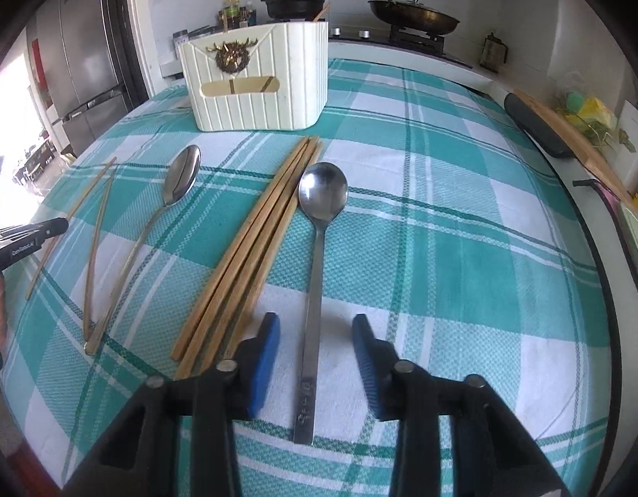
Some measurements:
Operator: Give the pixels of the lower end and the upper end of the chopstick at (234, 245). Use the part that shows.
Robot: (174, 360) and (308, 137)
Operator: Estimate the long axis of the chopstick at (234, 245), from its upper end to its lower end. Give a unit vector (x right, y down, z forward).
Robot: (-0.30, 0.77, -0.56)
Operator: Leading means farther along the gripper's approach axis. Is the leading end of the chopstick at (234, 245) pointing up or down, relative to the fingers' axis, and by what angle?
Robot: 41 degrees up
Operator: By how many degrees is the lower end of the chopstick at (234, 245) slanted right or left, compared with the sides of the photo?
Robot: 31 degrees left
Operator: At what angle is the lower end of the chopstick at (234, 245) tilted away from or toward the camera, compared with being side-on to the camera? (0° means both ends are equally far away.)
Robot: 35 degrees toward the camera
